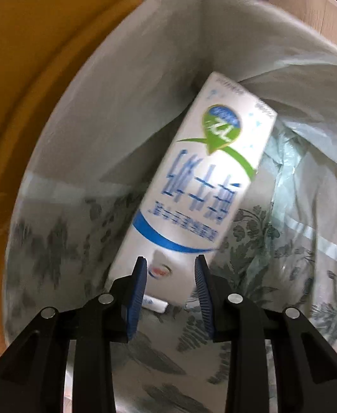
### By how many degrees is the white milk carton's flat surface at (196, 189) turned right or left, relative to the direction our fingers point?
Right by 3 degrees.

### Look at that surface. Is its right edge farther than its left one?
Yes.

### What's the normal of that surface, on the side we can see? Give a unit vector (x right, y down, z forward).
(0.07, 0.13, -0.99)

